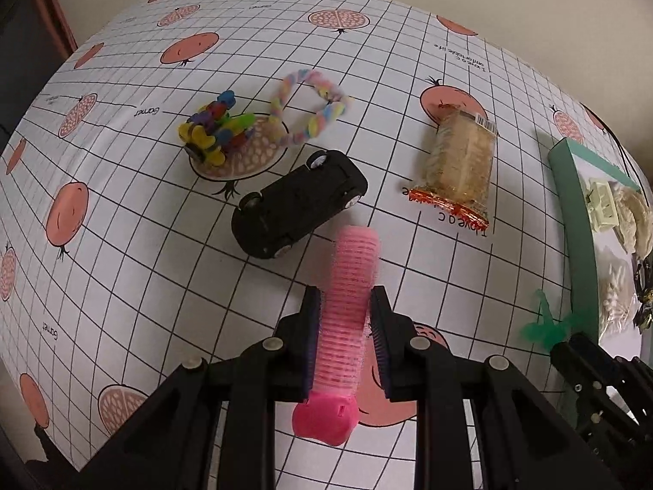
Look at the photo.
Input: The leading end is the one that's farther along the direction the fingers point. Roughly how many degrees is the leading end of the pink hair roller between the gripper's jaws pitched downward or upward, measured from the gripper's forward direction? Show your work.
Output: Ends: upper column 356, row 225; lower column 324, row 444
Axis, lower to upper (right, down, forward): x=0.16, y=-0.94, z=0.31
Fingers: x=0.04, y=-0.33, z=0.94
Result: up by 52 degrees
